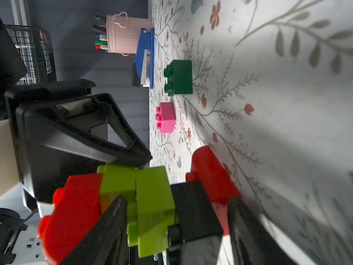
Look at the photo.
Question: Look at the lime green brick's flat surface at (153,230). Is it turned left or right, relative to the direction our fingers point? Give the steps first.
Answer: Normal (right, down, forward): (0.20, 0.40, -0.89)
Fingers: (0.03, -0.56, 0.82)
Result: Right

